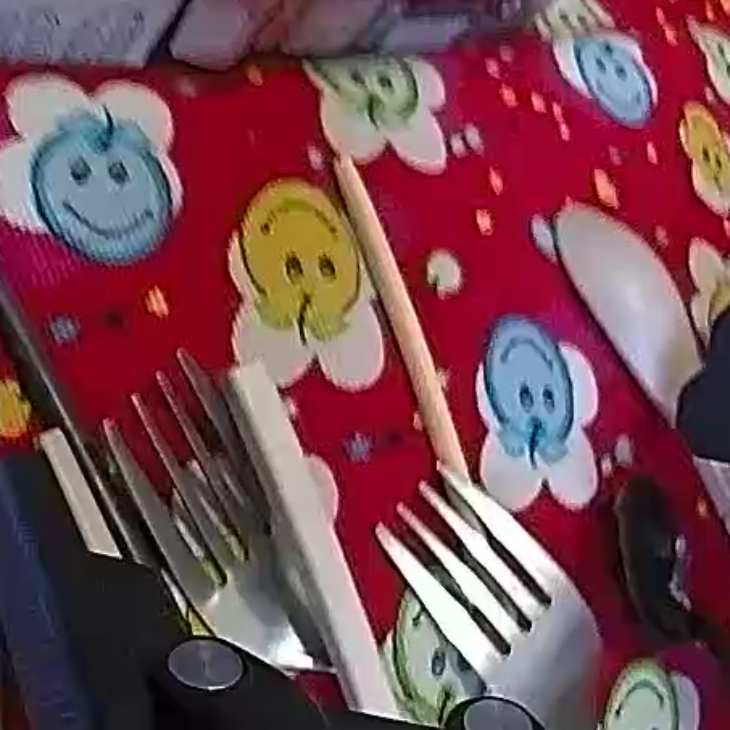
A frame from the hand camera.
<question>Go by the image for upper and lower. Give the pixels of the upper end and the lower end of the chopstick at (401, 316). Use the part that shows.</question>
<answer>(337, 154) and (456, 481)</answer>
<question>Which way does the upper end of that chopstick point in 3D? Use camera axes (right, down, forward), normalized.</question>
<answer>x=-0.34, y=-0.93, z=0.15</answer>
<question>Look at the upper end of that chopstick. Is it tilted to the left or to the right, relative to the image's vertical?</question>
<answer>To the left.</answer>
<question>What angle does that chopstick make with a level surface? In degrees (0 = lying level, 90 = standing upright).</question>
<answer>1 degree.</answer>
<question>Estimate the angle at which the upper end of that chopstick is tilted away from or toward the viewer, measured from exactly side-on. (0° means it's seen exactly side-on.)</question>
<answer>11 degrees away from the viewer.</answer>
